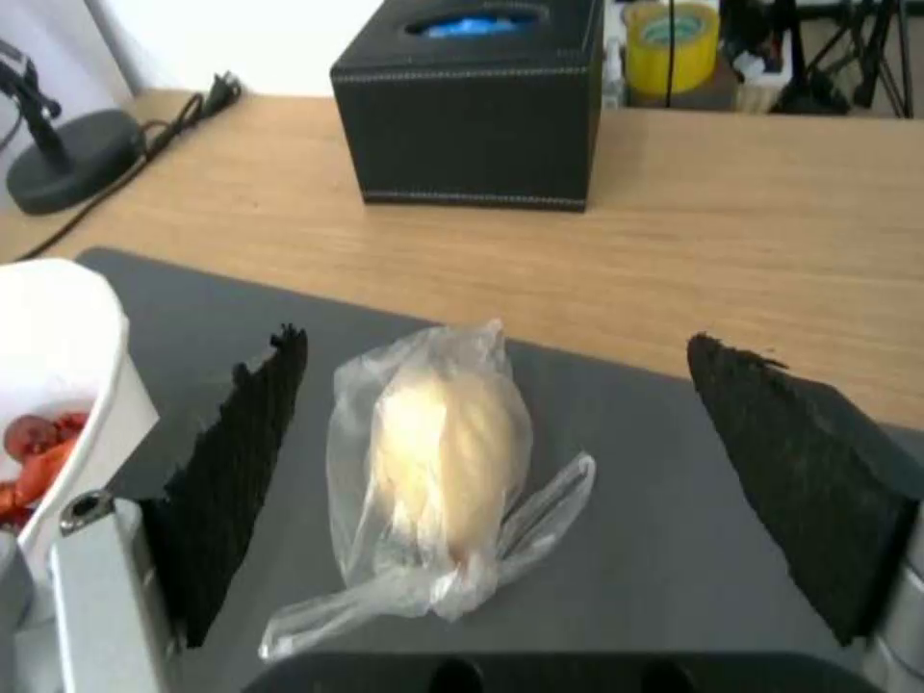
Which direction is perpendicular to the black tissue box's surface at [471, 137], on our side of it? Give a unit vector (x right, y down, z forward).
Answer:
(-0.30, 0.71, -0.63)
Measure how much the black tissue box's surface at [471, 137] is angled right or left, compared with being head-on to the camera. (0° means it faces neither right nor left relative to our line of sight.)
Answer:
left by 19°
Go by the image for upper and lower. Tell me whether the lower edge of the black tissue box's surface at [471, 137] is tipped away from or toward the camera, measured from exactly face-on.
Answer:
away
